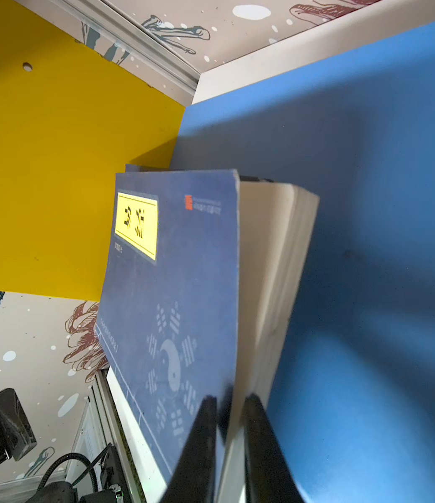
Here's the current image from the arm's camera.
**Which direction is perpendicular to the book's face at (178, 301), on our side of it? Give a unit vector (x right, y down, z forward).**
(-0.84, -0.06, -0.54)

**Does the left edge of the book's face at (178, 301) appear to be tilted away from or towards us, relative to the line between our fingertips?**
Away

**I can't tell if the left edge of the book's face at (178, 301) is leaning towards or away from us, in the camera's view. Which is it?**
Away

